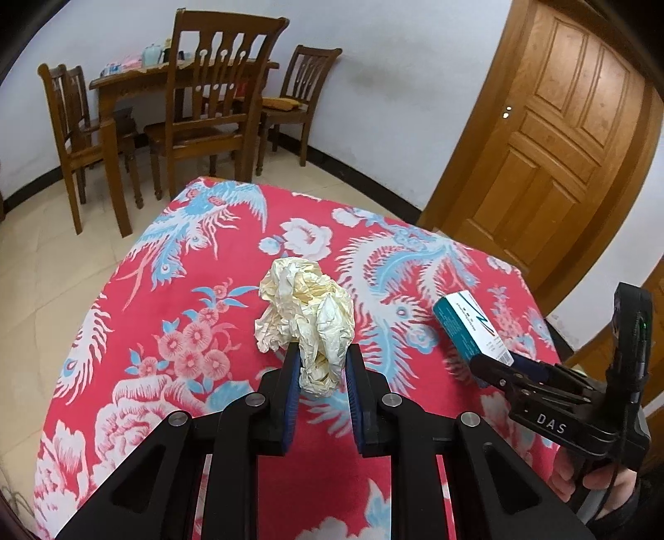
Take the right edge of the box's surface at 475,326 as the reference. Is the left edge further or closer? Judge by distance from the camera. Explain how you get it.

Normal (right, down, forward): x=0.35, y=-0.67, z=-0.66
Result: Closer.

